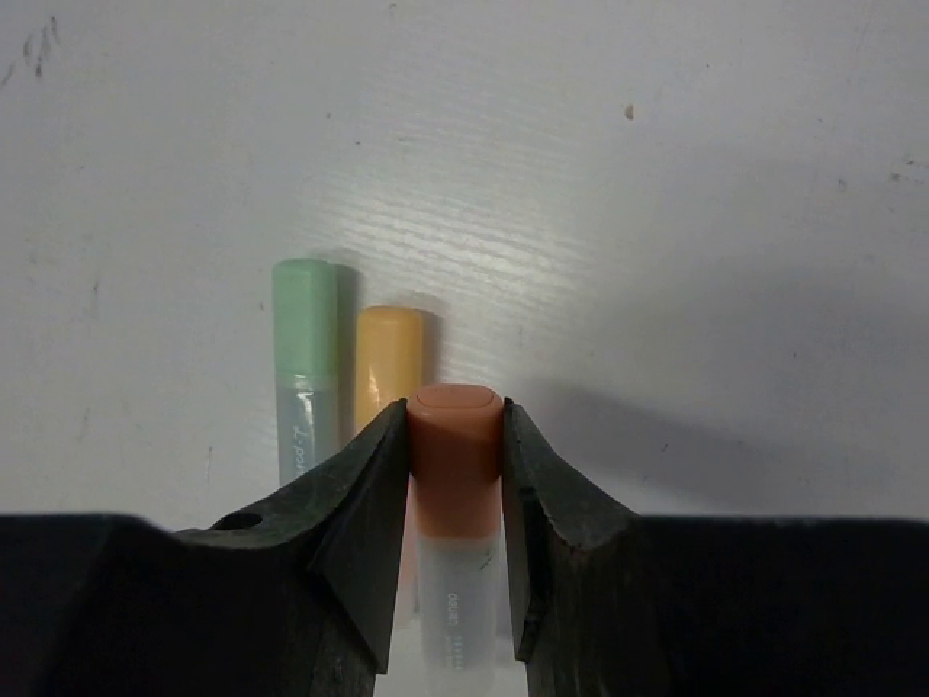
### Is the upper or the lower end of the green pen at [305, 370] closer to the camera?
The upper end

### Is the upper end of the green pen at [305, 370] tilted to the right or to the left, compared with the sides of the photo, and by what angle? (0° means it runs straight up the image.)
1° to the left

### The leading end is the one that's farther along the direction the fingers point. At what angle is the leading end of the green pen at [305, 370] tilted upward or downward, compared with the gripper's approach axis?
48° upward

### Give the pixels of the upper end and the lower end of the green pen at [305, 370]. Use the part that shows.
[303, 259] and [307, 484]

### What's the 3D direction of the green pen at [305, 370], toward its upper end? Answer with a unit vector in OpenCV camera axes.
(0.02, -0.99, -0.14)

